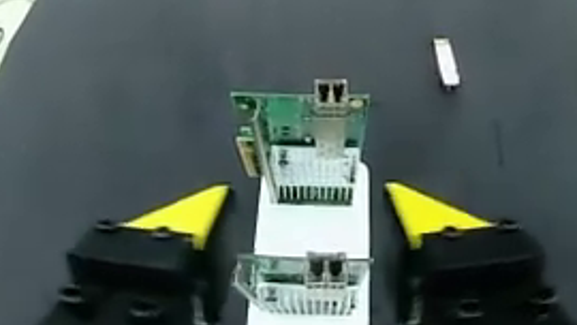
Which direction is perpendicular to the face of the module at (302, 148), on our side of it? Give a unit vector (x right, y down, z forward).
(-0.14, 0.90, -0.41)

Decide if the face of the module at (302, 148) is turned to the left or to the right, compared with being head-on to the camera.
To the left

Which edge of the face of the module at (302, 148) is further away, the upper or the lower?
The lower edge

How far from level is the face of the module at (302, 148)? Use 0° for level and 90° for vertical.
90 degrees

